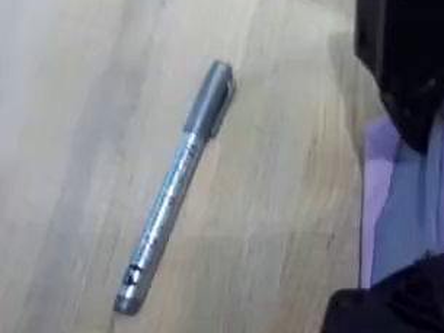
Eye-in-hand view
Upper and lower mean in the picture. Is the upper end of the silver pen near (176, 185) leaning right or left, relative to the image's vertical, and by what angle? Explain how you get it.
Ends: upper (227, 64); lower (122, 314)
Result: right by 23 deg
